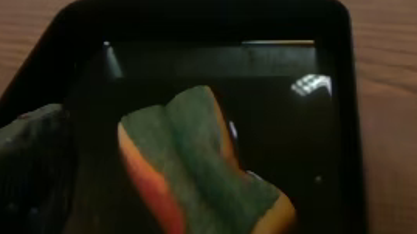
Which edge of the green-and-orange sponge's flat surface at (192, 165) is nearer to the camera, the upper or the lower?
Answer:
lower
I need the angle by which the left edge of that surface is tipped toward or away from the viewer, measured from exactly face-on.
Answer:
9° away
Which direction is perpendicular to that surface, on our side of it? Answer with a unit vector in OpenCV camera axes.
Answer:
(-0.11, -0.65, -0.75)
